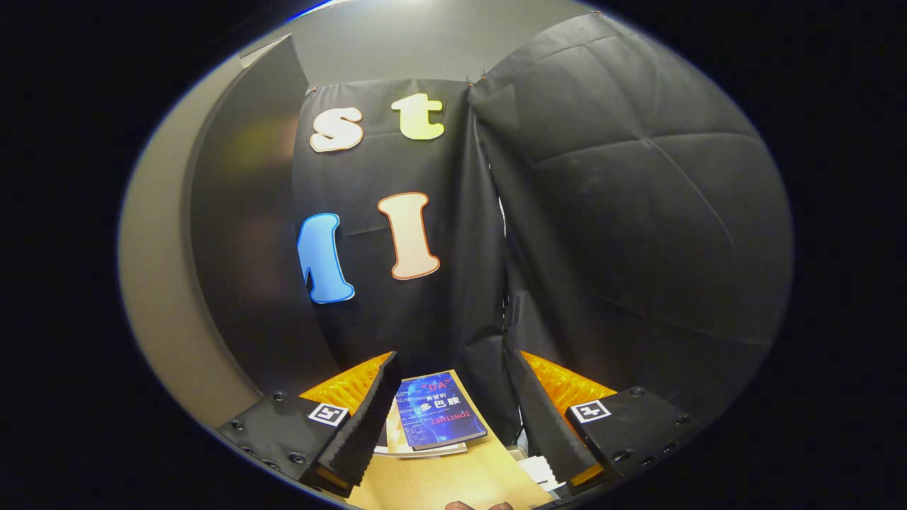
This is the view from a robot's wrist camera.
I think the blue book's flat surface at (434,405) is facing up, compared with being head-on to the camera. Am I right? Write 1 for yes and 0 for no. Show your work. Normal (right, down, forward): x=-0.15, y=-0.97, z=-0.18
Result: 1
